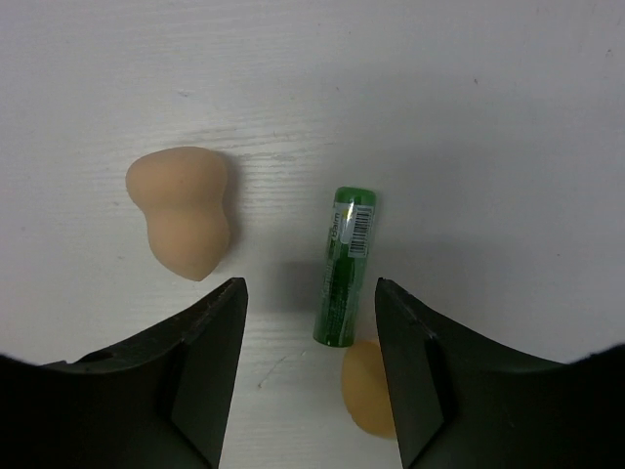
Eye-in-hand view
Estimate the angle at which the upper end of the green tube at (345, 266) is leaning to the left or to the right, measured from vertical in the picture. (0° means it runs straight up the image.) Right by 8°.
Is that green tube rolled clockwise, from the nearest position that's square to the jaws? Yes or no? Yes.
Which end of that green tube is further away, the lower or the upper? Lower.
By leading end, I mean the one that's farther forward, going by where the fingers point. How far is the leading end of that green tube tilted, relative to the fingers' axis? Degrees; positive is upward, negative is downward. 50
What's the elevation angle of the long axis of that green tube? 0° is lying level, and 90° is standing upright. 1°.
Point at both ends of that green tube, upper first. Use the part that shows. (355, 187) and (334, 347)
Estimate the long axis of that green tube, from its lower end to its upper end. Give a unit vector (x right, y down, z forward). x=0.11, y=-0.98, z=-0.15
